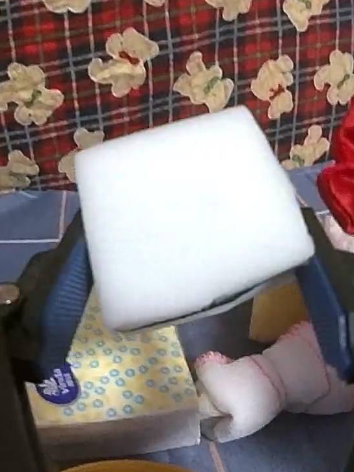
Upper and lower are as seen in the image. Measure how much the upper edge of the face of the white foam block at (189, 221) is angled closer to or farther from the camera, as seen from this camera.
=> 23 degrees farther from the camera.
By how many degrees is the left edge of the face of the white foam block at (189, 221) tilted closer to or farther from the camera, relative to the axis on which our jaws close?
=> 1 degree farther from the camera.
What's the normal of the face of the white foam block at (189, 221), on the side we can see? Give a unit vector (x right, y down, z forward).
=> x=-0.04, y=-0.36, z=-0.93
